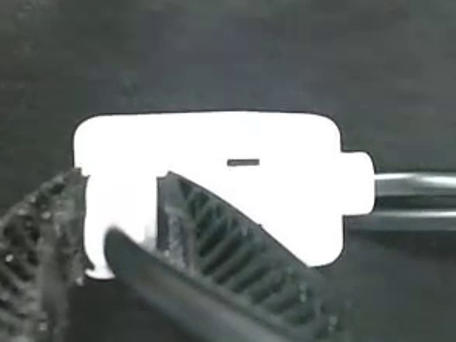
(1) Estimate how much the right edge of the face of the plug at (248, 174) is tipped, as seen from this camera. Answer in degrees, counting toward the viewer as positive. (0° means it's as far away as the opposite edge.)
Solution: -5
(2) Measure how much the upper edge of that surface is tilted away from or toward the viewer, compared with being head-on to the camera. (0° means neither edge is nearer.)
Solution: away by 7 degrees
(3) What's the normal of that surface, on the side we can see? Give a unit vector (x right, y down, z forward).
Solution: [0.07, -0.12, -0.99]
